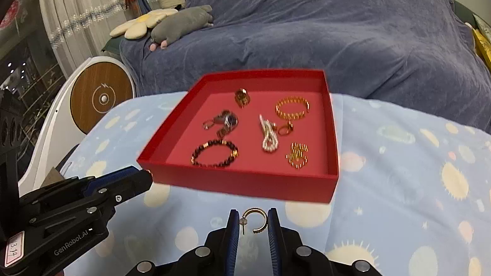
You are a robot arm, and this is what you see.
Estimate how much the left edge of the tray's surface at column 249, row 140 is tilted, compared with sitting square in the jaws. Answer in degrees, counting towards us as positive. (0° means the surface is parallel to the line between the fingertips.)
-9
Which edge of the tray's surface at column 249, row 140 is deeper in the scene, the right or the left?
The left edge
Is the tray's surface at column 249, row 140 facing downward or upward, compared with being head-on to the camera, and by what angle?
47° upward
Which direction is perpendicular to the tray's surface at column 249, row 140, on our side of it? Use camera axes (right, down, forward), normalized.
x=-0.18, y=-0.73, z=-0.66
